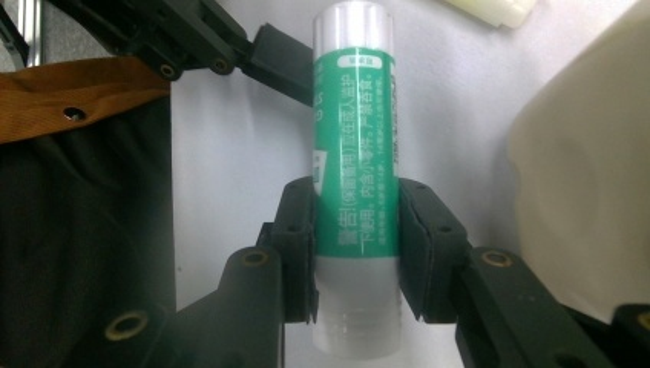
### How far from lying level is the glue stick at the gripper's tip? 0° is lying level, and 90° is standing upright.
12 deg

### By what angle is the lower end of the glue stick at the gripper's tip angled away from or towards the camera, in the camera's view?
2 deg away

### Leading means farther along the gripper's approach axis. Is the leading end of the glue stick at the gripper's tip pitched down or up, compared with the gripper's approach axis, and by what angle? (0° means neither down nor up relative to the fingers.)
74 deg up

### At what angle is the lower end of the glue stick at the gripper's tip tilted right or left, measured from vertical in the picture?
0 deg

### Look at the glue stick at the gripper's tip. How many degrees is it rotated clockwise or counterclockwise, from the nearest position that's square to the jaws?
1 deg counterclockwise

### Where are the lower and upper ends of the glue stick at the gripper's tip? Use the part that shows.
(357,358) and (354,1)

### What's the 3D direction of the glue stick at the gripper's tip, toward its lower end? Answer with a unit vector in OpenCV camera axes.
x=0.01, y=1.00, z=0.03

